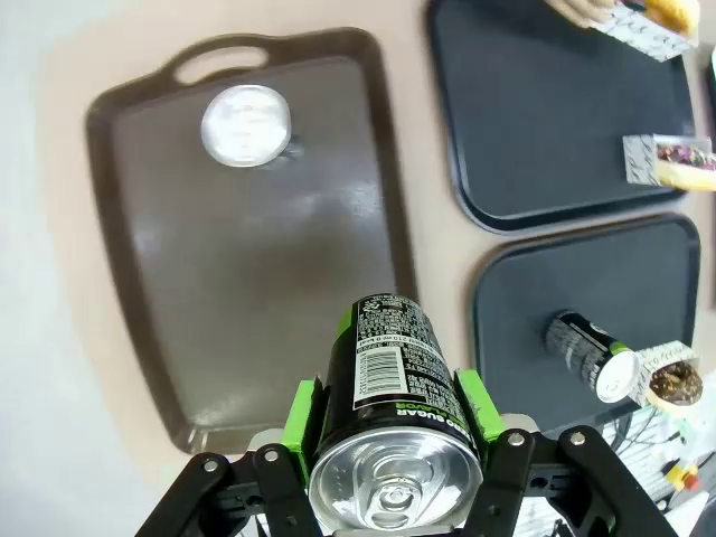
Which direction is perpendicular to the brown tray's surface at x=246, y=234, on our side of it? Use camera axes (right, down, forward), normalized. (0.05, 0.23, -0.97)
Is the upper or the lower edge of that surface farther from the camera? lower
